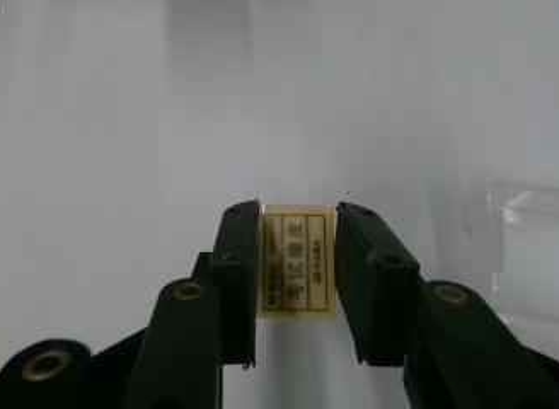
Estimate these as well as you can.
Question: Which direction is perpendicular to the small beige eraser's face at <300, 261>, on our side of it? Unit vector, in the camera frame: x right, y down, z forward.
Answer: (-0.06, -0.06, -1.00)

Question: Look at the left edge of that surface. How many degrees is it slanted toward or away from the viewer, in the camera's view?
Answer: 0°

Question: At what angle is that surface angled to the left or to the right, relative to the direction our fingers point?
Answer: To the left by 7°

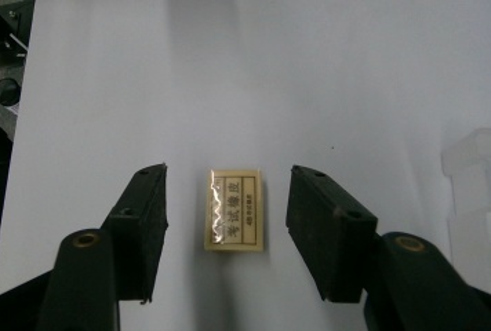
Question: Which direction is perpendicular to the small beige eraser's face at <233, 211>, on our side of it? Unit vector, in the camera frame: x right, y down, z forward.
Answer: (0.00, -0.32, -0.95)

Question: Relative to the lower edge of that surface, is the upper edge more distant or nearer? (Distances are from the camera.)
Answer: More distant

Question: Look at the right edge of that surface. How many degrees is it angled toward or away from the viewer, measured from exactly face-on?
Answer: Toward the viewer by 2°

